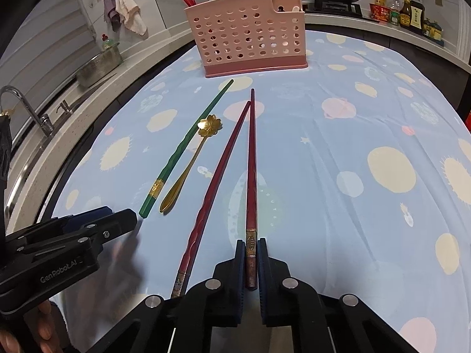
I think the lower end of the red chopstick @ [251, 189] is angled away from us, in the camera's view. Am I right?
nope
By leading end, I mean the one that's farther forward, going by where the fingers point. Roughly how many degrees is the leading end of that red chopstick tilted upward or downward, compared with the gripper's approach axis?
43 deg upward
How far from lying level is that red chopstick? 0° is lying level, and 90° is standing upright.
1 deg
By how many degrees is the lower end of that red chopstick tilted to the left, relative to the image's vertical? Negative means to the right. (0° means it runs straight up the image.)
1
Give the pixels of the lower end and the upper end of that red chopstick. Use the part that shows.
[250, 290] and [252, 88]
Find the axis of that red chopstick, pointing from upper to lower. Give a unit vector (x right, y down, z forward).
[-0.06, 0.79, -0.62]
